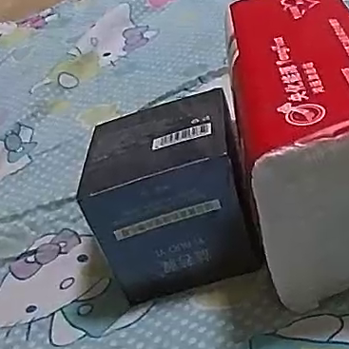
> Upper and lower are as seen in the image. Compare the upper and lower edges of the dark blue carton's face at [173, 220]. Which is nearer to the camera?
the upper edge
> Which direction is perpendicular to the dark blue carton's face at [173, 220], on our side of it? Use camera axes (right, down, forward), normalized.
x=-0.01, y=0.50, z=-0.86
